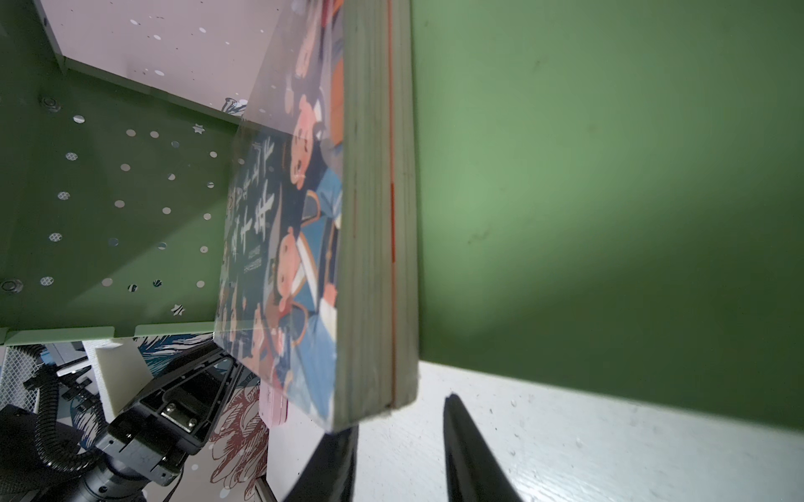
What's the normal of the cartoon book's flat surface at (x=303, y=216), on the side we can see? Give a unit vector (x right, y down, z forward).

x=-0.78, y=-0.09, z=-0.62

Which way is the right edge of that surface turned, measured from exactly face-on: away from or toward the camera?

toward the camera

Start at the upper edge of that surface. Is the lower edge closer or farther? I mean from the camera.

closer

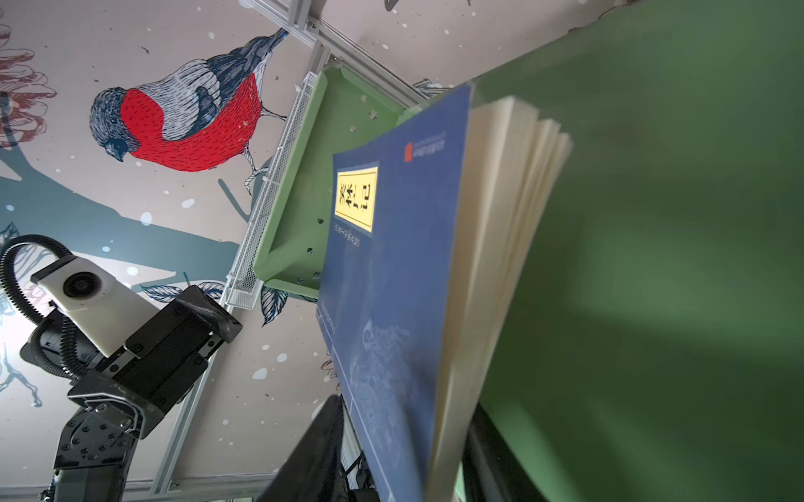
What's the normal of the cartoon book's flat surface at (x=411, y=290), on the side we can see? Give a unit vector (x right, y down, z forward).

x=-0.90, y=-0.10, z=-0.43

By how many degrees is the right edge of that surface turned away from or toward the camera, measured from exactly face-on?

62° toward the camera

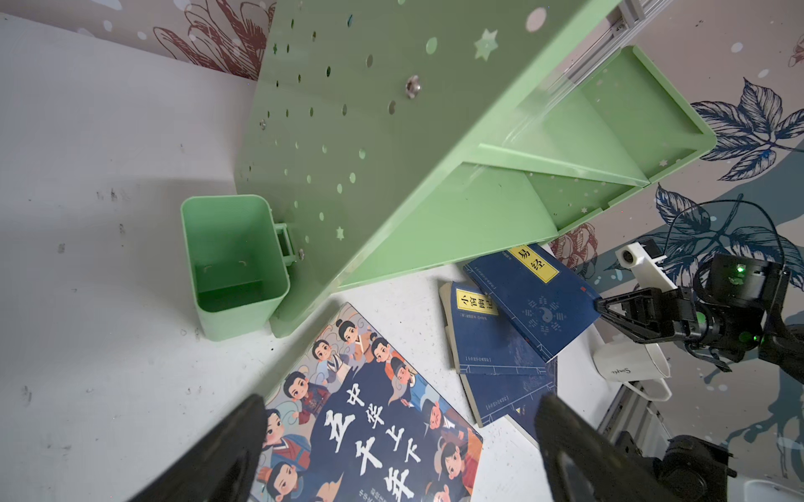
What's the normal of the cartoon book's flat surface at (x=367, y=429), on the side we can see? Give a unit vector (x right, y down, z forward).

x=0.55, y=-0.47, z=-0.69

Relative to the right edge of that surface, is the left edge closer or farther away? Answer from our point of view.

closer

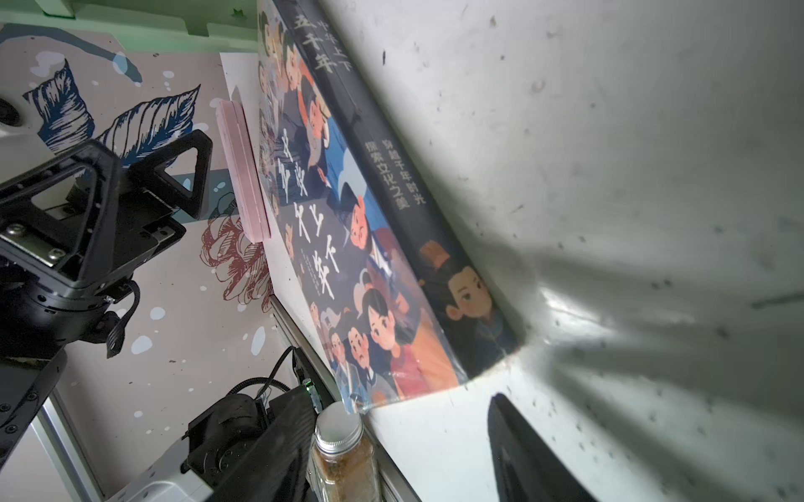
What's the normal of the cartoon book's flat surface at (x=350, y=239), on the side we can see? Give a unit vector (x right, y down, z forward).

x=-0.79, y=0.27, z=-0.55

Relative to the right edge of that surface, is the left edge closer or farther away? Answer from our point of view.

farther away

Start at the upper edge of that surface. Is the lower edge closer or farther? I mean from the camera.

farther

